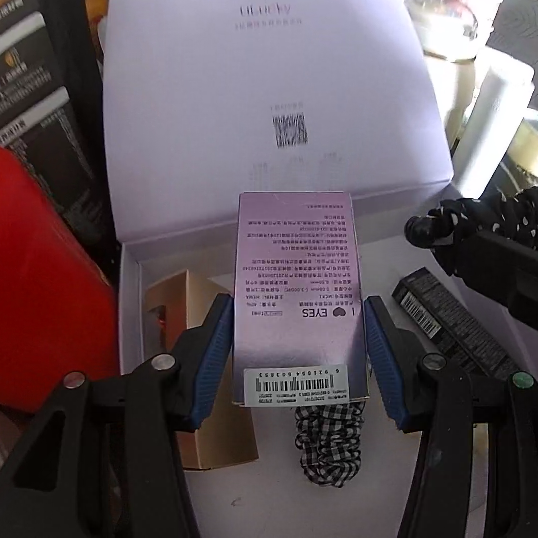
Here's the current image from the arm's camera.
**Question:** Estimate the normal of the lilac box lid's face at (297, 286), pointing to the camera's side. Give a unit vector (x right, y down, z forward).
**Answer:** x=-0.02, y=-0.34, z=-0.94

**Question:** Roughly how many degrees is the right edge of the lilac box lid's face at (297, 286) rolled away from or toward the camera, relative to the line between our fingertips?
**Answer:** 3 degrees away from the camera.

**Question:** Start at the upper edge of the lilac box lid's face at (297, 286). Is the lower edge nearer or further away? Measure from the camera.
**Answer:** Nearer.

